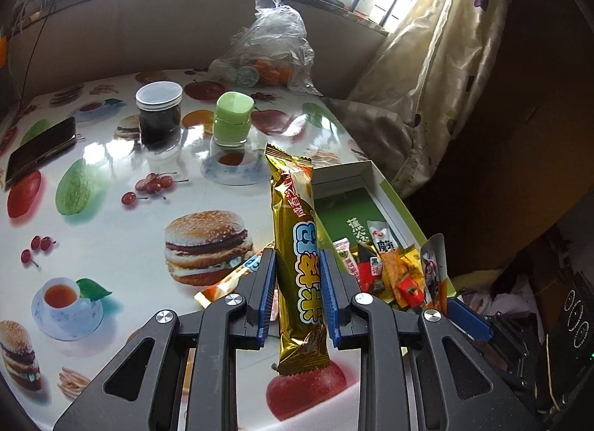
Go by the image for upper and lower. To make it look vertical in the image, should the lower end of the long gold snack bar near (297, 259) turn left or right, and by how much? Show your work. Ends: lower (307, 373); upper (287, 142)
Result: Turn it 5 degrees left
